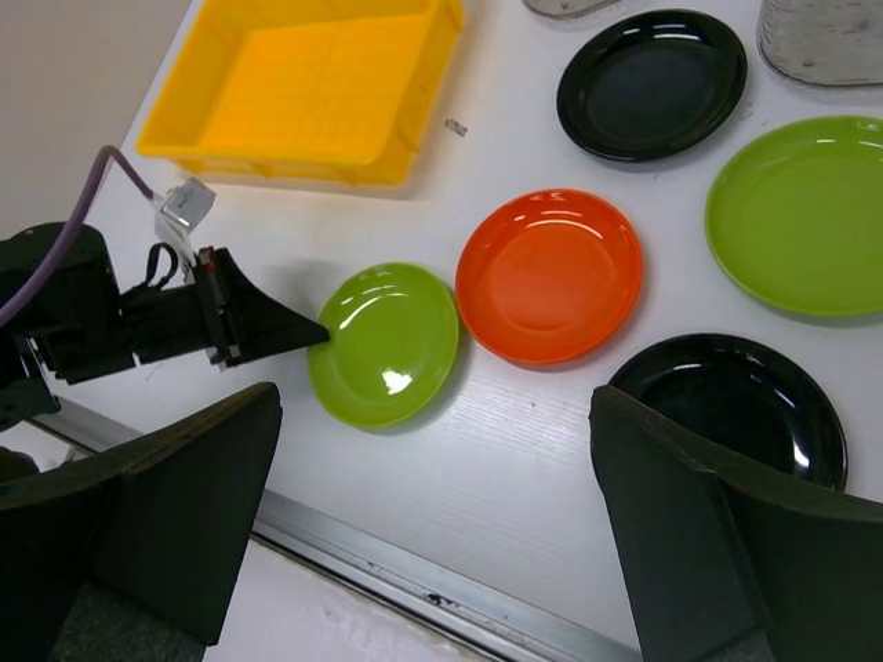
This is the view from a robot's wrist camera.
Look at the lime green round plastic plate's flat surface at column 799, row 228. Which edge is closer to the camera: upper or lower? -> the lower edge
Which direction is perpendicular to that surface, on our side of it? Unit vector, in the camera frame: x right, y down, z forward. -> [-0.40, -0.30, -0.87]
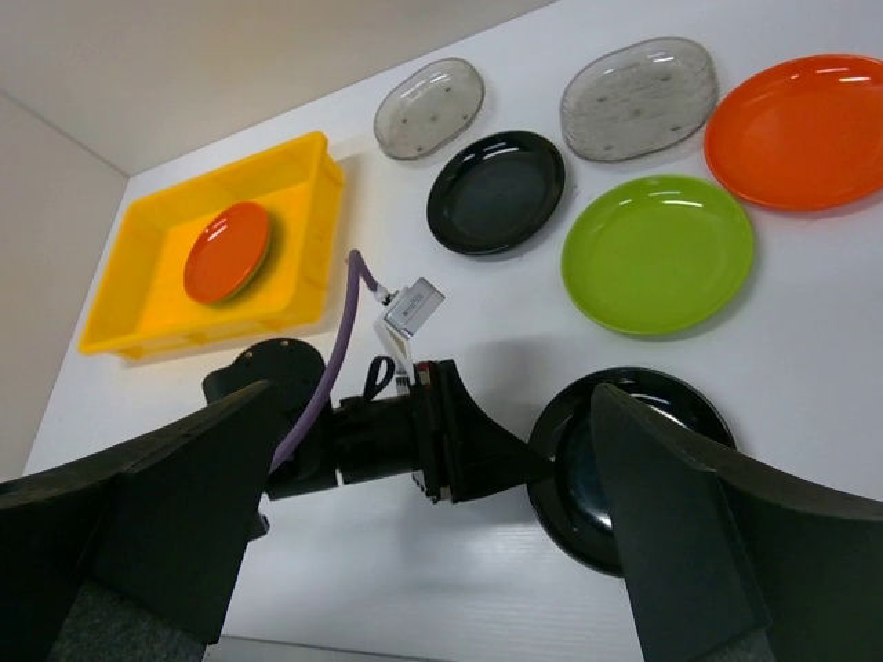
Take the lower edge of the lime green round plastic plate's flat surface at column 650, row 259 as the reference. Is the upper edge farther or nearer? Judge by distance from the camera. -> farther
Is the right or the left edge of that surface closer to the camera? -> the right edge
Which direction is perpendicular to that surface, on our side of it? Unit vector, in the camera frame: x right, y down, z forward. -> [-0.46, -0.38, -0.81]
